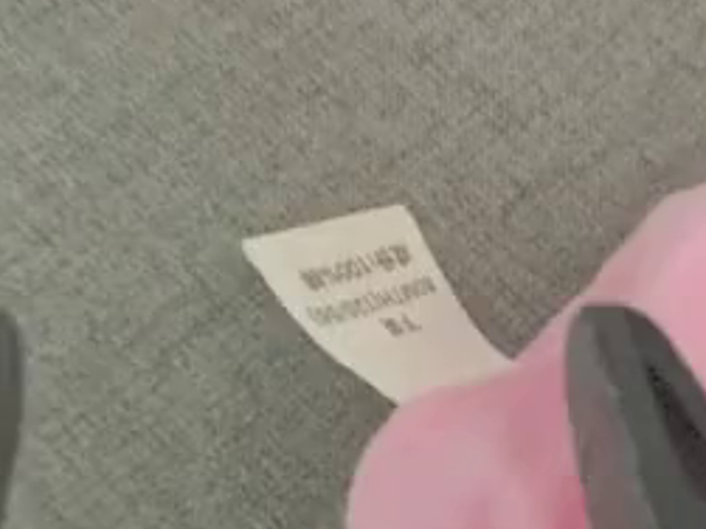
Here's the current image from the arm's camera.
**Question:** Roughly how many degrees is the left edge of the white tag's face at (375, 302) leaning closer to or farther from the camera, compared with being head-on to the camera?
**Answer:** Closer to the camera by 7°.

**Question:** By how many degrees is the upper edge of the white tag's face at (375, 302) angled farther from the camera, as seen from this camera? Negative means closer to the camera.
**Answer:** 23

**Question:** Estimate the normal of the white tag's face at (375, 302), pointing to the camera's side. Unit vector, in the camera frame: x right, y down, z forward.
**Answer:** (0.10, -0.42, -0.90)

